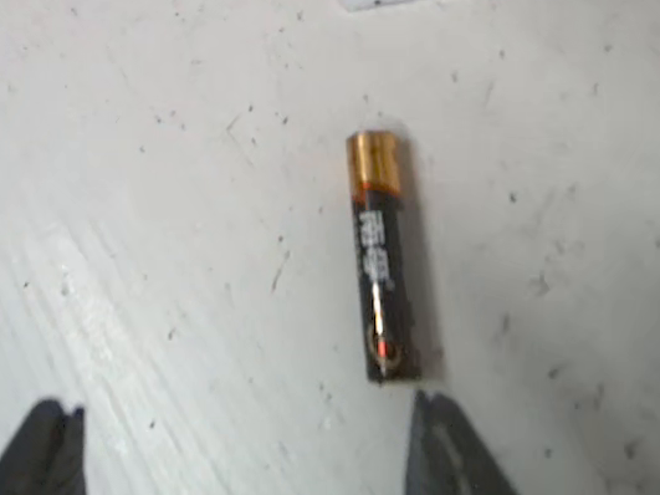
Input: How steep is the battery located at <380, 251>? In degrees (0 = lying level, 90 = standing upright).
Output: 0°
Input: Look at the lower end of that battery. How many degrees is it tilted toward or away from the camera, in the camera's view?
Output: Toward by 7°
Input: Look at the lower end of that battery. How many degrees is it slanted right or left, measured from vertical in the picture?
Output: Right by 4°
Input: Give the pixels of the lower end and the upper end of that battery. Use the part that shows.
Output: <390, 380> and <372, 131>
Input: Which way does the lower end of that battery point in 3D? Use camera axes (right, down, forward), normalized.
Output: [0.04, 0.99, -0.13]
